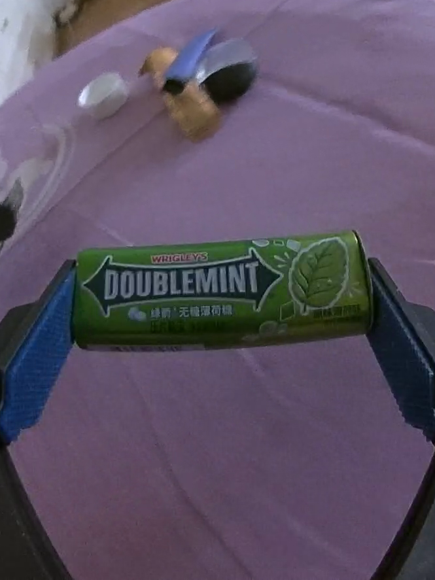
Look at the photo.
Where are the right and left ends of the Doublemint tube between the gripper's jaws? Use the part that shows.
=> (374, 280) and (67, 301)
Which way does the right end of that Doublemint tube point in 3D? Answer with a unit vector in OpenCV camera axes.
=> [0.99, -0.07, -0.08]
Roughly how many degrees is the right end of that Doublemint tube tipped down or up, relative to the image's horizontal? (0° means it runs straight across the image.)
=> 4° up
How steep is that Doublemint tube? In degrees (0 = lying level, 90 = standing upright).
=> 17°
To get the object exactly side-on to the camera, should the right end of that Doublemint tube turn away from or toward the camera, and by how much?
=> Turn it 5° away from the camera
